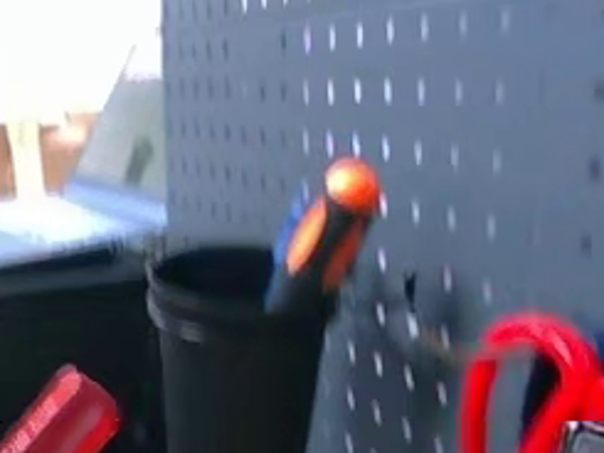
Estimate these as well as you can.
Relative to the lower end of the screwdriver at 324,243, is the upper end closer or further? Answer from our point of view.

closer

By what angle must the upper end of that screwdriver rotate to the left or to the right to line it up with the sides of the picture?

turn it 28 deg left

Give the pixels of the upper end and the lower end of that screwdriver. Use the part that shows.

367,164 and 283,319

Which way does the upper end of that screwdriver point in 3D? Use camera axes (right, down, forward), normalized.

x=0.40, y=-0.80, z=-0.45

